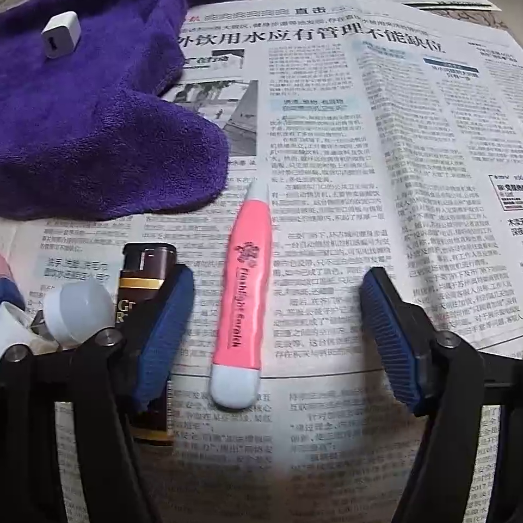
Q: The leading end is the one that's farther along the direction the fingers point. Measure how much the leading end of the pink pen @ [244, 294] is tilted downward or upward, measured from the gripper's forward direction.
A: 41 degrees up
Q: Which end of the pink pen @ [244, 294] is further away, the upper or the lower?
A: upper
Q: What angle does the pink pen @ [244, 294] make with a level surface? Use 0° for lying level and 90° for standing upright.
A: 0 degrees
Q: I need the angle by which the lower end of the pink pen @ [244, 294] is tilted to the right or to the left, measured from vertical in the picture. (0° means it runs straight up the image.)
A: 7 degrees left
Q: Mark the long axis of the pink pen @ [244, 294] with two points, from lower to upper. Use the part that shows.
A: [230, 408] and [259, 179]
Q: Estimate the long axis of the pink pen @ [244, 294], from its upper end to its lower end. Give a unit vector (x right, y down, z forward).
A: x=-0.10, y=0.93, z=-0.36
